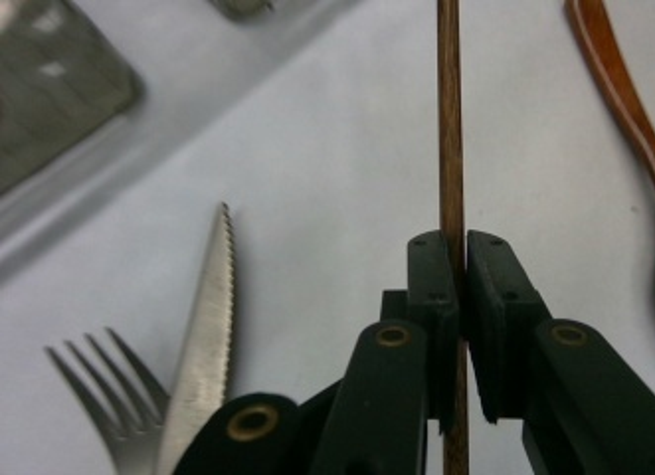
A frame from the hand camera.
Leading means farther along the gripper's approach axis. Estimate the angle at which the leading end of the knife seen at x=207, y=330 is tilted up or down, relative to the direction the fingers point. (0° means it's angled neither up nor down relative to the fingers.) 66 degrees up
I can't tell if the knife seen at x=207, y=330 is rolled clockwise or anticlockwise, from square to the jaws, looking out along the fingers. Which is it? clockwise
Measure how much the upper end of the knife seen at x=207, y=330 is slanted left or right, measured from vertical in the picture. 11 degrees right
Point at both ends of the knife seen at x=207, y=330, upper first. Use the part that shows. x=231, y=206 and x=180, y=473
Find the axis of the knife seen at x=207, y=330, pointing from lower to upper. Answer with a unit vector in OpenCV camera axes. (0.16, -0.98, 0.08)
